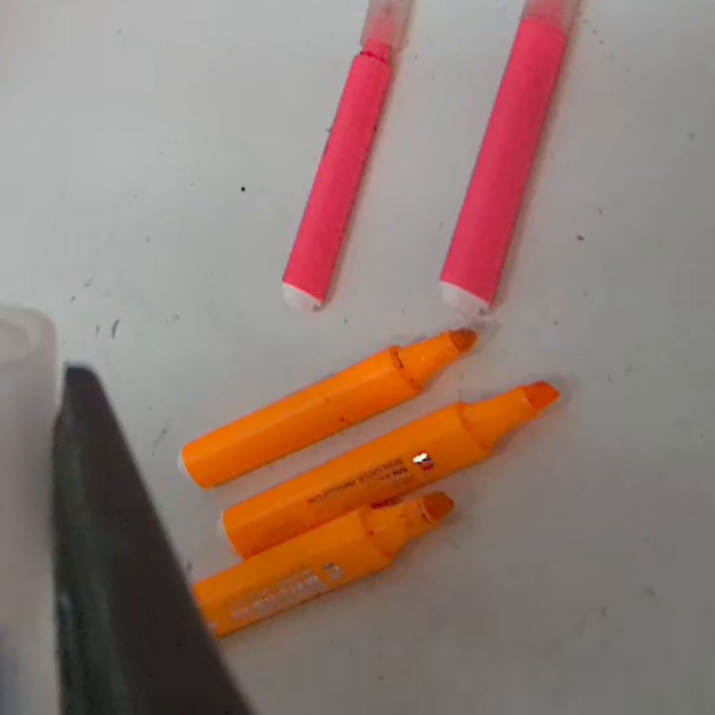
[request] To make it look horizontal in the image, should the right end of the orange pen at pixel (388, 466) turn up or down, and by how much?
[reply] turn it 23° down
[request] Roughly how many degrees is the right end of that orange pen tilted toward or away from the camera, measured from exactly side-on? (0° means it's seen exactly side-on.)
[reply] 23° toward
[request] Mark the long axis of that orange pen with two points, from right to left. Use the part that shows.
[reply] (558, 392) and (227, 536)
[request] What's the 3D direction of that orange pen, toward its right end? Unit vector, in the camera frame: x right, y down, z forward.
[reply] x=0.82, y=-0.43, z=-0.37
